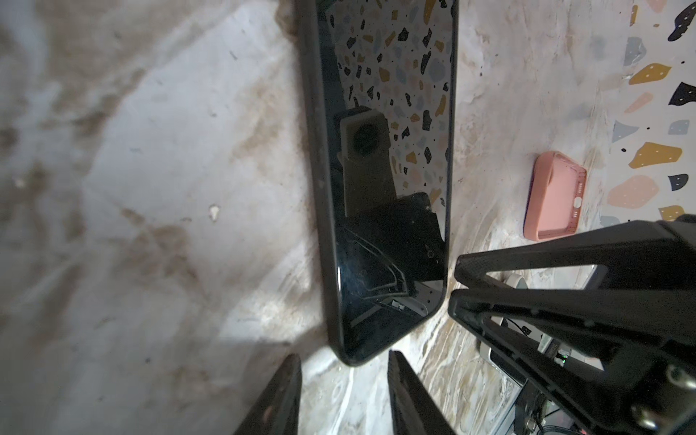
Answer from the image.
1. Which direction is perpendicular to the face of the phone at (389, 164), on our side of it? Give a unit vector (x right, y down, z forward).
[0.54, 0.12, -0.83]
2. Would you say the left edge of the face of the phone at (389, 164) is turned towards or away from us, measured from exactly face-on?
towards
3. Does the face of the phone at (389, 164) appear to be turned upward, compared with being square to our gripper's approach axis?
yes
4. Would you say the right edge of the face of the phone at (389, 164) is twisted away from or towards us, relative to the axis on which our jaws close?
away
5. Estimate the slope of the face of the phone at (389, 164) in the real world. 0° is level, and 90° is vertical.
4°
